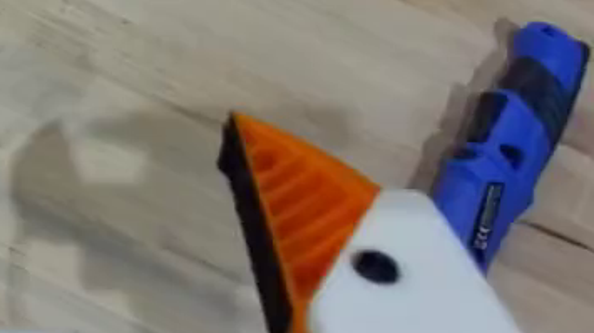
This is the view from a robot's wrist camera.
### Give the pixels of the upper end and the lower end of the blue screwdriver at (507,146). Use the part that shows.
(566,28) and (451,255)

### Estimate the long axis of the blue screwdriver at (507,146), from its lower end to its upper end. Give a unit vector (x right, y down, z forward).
(0.45, -0.88, 0.16)

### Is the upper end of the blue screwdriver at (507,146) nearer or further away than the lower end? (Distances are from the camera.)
further away

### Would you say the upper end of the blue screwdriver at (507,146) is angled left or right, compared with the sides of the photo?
right

